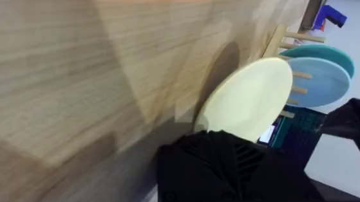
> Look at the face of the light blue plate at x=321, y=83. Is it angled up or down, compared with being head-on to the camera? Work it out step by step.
Normal (right, down, forward): x=-0.38, y=0.78, z=-0.50
Result: Down
